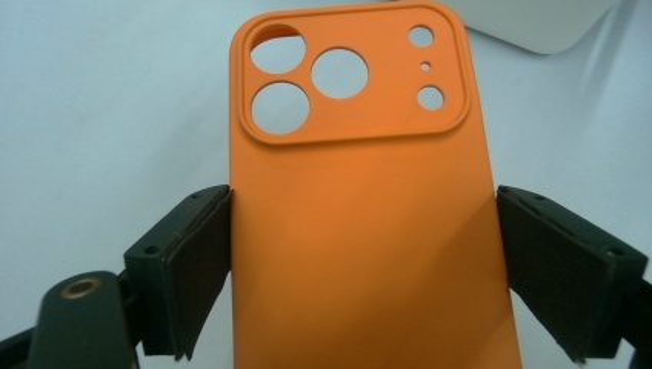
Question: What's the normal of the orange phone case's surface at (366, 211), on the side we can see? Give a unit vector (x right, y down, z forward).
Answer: [-0.02, -0.15, -0.99]

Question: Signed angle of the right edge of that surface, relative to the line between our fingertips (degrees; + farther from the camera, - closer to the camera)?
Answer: -1

